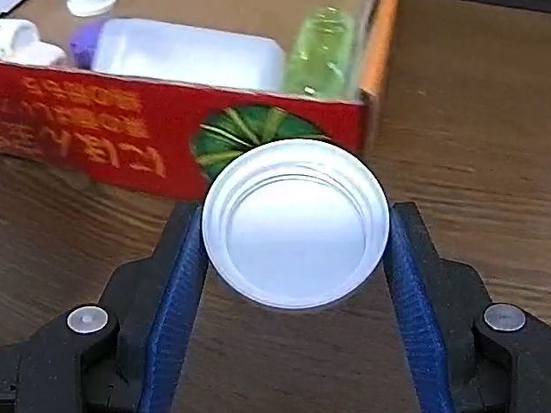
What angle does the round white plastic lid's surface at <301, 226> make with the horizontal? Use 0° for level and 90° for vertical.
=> 11°
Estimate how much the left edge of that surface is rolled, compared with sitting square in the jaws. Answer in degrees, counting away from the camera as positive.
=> 0
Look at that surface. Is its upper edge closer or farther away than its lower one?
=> farther away
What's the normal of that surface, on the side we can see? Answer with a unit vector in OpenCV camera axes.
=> (-0.03, -0.50, -0.86)
